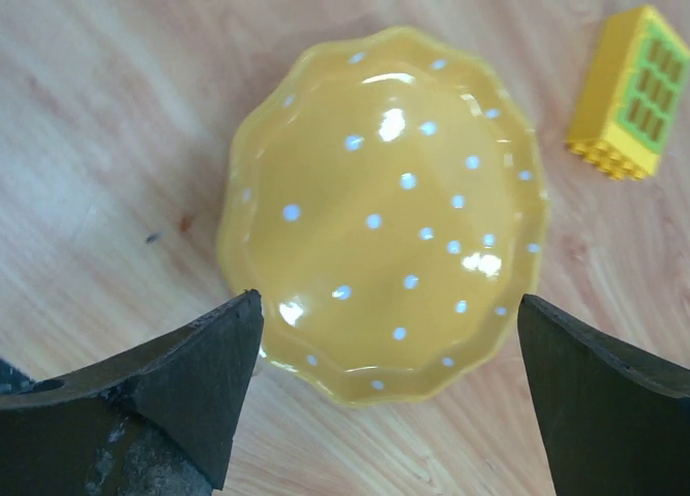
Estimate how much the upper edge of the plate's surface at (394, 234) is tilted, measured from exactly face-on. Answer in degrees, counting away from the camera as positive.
-6
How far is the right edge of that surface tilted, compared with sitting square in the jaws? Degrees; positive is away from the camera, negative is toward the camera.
27
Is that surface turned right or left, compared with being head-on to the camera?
Right
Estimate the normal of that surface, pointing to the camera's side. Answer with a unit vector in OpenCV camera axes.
(0.37, 0.12, -0.92)
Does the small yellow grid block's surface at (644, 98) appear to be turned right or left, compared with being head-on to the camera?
Right
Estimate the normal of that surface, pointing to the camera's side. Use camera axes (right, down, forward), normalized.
(0.37, 0.14, -0.92)
